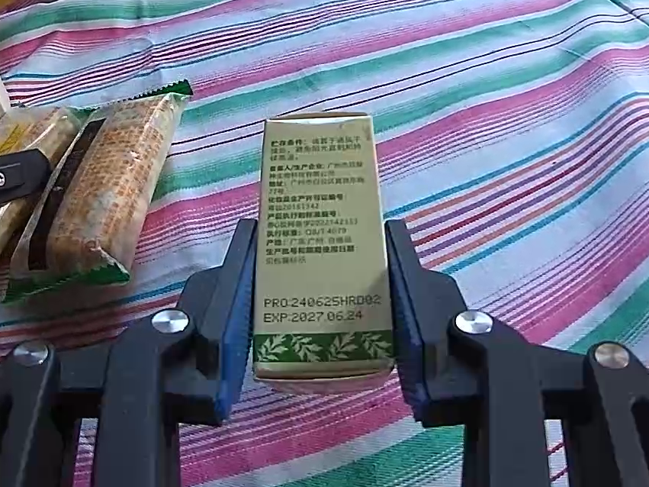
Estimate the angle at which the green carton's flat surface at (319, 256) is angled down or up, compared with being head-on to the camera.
23 degrees up

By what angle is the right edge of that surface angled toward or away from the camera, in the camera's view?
4 degrees toward the camera

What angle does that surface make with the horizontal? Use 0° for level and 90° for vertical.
12 degrees

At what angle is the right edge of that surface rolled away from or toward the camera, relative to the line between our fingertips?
4 degrees toward the camera

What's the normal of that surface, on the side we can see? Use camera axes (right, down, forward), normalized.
[-0.06, -0.42, -0.91]

